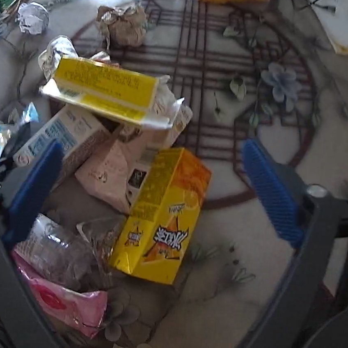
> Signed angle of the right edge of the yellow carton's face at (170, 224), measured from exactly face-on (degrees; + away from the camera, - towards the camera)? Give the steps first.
Normal (right, down, forward): x=0.72, y=0.01, z=-0.70
Result: 46
